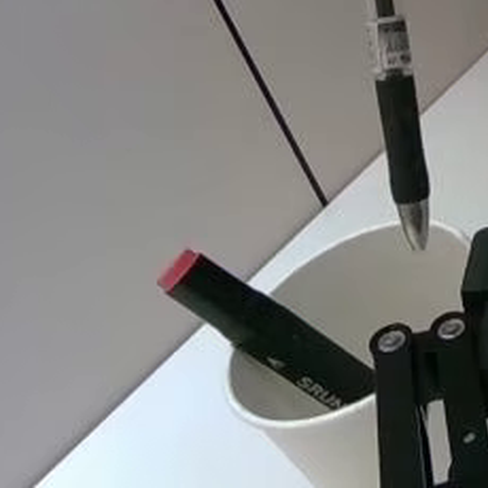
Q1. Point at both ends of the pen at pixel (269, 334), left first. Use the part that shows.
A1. (169, 266) and (366, 400)

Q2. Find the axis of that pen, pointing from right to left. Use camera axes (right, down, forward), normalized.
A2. (-0.79, -0.61, -0.10)

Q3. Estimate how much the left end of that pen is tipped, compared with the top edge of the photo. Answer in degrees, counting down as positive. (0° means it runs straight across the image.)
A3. -34

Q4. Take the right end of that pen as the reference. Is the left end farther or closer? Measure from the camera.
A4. Closer

